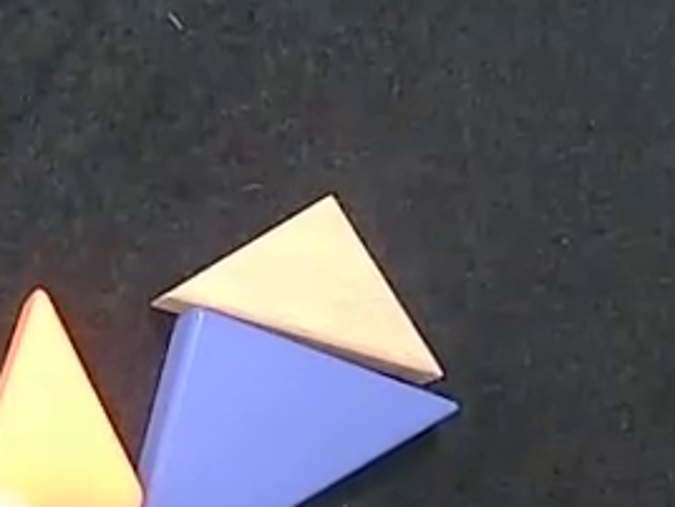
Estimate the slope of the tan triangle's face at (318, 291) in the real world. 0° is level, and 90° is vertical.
3°.
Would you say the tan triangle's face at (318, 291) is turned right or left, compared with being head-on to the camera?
Right.
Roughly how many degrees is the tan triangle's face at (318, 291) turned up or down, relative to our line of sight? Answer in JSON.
{"direction": "up", "degrees": 13}
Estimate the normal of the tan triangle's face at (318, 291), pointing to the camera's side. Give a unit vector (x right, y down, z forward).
[0.46, -0.23, -0.86]
